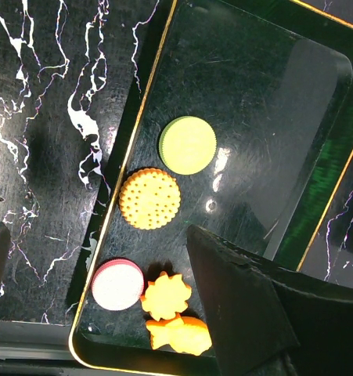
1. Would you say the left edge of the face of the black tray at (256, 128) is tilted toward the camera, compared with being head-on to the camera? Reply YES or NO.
YES
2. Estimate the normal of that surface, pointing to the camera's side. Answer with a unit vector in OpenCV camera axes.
(0.37, 0.23, -0.90)
